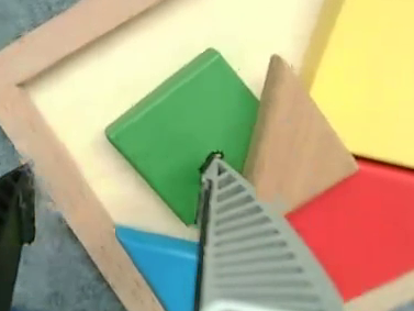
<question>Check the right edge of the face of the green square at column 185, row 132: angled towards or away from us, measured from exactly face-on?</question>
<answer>away</answer>
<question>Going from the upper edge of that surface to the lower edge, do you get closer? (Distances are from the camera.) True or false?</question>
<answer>false</answer>
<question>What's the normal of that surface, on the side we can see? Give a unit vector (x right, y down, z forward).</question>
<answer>(0.22, 0.32, -0.92)</answer>
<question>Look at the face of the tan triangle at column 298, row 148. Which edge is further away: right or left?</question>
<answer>the right edge</answer>
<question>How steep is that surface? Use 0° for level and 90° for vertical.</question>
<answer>2 degrees</answer>
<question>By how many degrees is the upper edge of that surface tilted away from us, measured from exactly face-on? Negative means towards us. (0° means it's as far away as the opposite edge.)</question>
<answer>-18</answer>
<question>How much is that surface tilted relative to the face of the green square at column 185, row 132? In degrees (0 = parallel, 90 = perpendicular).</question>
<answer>2 degrees</answer>
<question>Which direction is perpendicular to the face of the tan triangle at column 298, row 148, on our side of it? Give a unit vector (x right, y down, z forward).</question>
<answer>(0.25, 0.29, -0.92)</answer>
